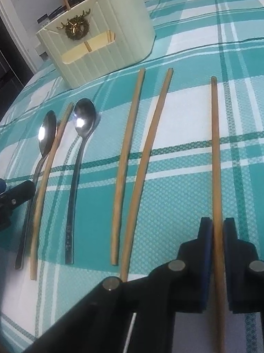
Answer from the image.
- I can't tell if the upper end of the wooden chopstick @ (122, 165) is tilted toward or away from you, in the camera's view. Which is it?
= away
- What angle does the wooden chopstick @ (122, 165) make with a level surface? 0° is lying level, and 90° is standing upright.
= 0 degrees
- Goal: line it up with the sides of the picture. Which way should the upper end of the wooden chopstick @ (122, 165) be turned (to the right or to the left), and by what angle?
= turn it left by 9 degrees
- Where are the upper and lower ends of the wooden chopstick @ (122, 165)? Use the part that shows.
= (144, 68) and (114, 265)
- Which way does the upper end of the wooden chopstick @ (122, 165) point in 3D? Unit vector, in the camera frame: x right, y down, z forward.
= (0.10, -0.85, 0.52)
